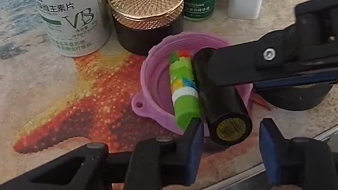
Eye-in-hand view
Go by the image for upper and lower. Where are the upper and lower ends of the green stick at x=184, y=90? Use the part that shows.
x=181, y=50 and x=188, y=130
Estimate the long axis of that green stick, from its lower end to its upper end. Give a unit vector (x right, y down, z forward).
(-0.02, -0.63, 0.78)
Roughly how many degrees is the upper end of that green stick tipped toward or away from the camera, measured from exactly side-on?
53 degrees away from the camera
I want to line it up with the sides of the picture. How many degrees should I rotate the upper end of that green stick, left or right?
Turn it 6 degrees right
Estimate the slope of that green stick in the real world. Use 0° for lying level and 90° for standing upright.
20 degrees
